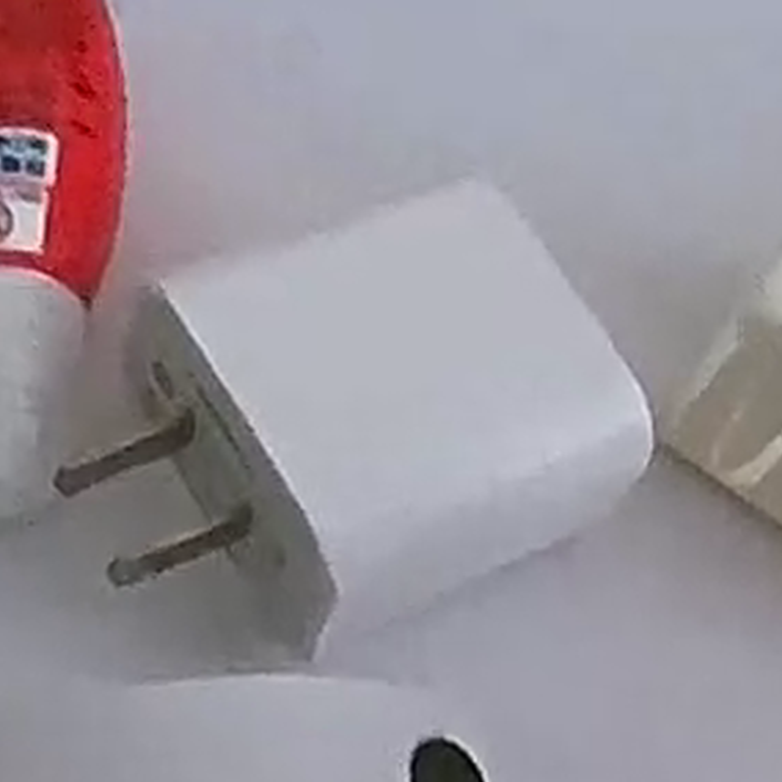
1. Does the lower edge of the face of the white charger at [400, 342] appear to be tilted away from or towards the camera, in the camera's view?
Towards.
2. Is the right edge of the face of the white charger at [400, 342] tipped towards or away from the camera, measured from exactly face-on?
Away.
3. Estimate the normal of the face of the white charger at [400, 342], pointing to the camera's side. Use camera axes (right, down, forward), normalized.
x=0.24, y=-0.49, z=-0.84
